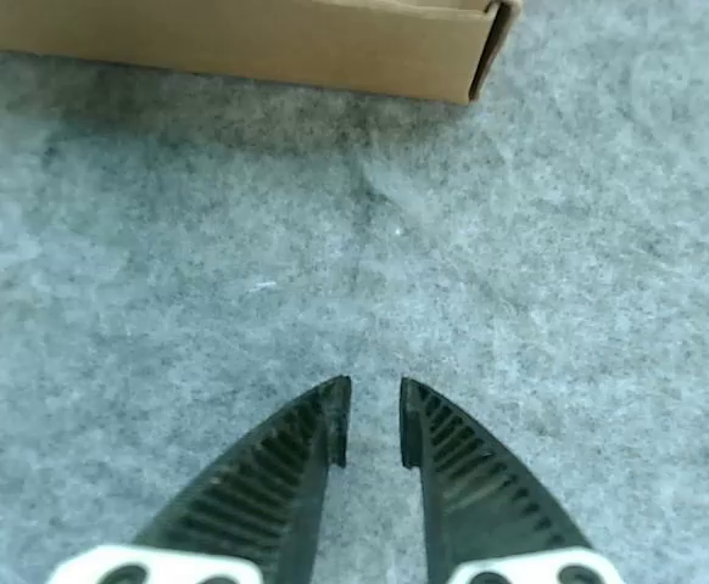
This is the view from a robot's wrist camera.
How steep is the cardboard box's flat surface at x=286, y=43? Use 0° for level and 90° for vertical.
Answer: 87 deg
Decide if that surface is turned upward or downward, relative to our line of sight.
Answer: down
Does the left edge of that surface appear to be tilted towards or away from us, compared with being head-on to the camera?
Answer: away
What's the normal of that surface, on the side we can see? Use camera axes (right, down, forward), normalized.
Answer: (-0.11, 0.99, -0.14)
